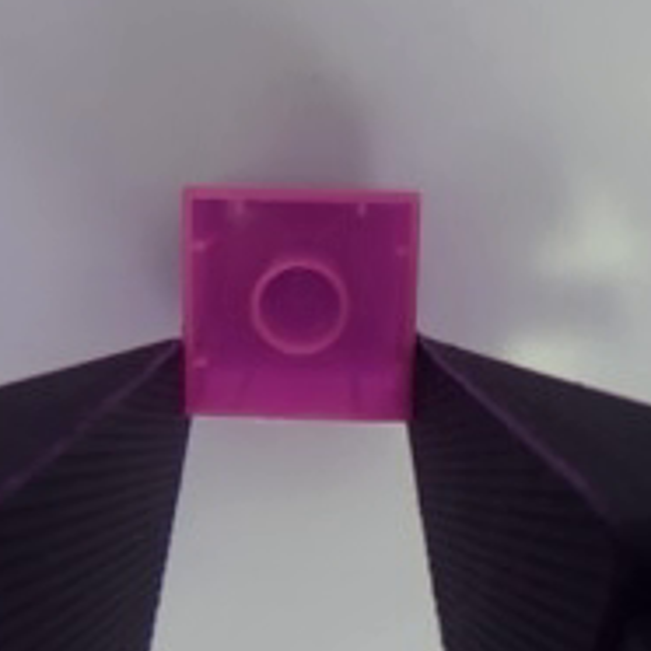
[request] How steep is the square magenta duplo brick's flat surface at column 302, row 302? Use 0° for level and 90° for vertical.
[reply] 5°
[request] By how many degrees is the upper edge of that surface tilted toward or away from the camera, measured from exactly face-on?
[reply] toward by 7°
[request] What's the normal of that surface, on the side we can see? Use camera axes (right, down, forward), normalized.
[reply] (0.02, 0.15, -0.99)
